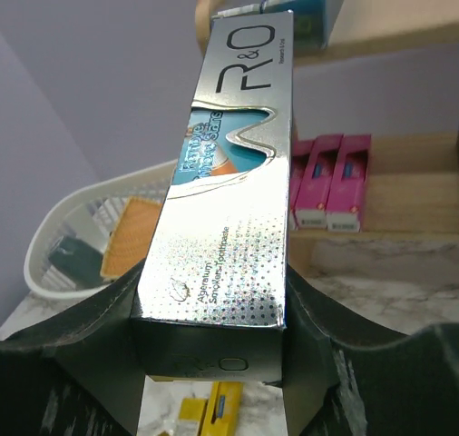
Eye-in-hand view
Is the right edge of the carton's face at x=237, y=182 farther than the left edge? No
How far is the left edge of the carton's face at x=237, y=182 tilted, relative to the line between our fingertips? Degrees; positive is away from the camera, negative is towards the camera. 7
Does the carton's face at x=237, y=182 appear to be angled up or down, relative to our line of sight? Up
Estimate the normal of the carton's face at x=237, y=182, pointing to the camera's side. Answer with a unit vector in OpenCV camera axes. x=-0.13, y=-0.59, z=-0.80
